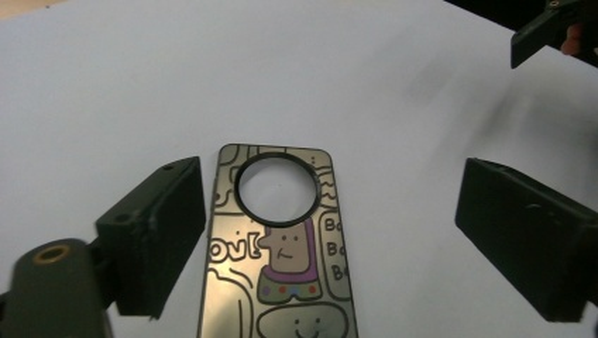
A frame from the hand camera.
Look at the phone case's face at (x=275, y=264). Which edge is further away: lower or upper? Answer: Upper
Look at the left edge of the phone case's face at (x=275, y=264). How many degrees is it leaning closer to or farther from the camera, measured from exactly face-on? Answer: 6 degrees closer
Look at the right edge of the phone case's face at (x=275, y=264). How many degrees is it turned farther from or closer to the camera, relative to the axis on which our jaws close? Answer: 9 degrees farther
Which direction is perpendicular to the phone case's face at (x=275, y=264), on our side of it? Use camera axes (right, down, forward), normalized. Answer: [0.16, -0.58, -0.80]
